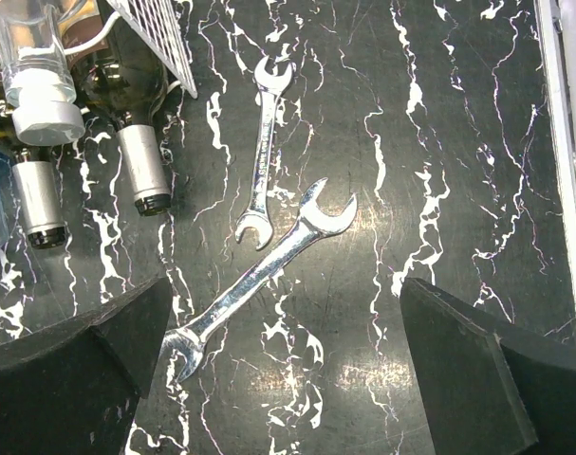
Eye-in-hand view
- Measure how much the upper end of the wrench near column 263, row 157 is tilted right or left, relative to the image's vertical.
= 7 degrees right.
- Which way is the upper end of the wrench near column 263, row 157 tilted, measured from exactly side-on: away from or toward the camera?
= Away.
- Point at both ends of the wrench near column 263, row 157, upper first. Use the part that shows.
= column 274, row 58 and column 252, row 249
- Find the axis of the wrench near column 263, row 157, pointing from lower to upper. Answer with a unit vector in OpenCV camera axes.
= x=0.11, y=-0.99, z=0.08
